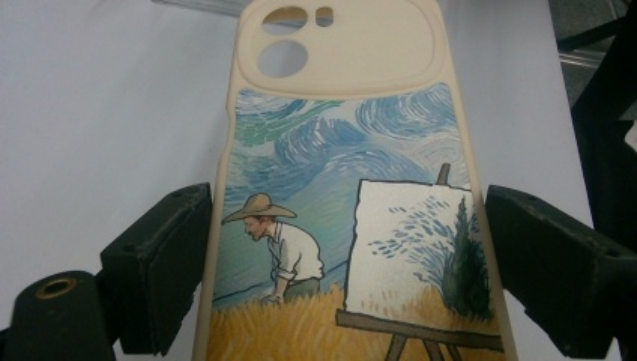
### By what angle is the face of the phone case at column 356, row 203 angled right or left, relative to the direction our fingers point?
1° right.

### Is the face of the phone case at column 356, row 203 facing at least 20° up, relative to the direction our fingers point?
Yes.

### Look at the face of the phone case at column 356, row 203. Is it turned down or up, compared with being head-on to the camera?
Up.

